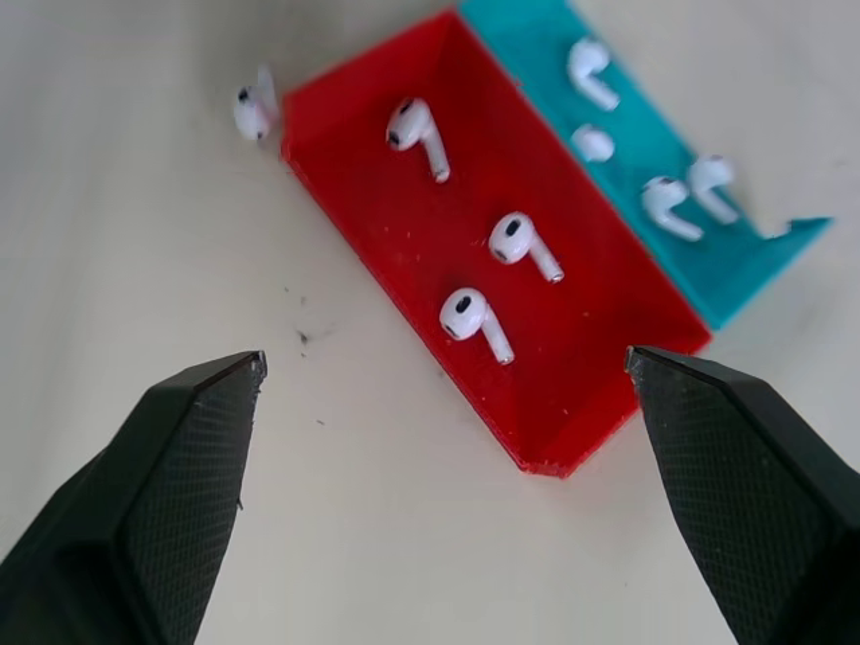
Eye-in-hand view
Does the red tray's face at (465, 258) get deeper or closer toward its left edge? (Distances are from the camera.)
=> closer
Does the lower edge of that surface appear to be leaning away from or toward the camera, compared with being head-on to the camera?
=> toward the camera
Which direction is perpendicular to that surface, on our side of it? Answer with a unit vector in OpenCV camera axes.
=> x=0.21, y=-0.22, z=-0.95
